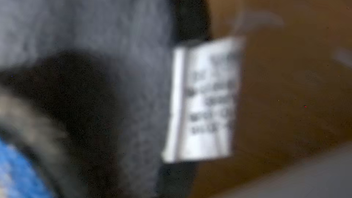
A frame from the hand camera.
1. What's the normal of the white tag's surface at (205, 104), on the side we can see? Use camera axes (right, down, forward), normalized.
x=0.52, y=0.01, z=-0.85
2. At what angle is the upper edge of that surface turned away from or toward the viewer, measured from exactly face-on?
Toward by 3 degrees.
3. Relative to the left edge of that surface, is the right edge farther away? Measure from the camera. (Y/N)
Y
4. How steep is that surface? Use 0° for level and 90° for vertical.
35 degrees.
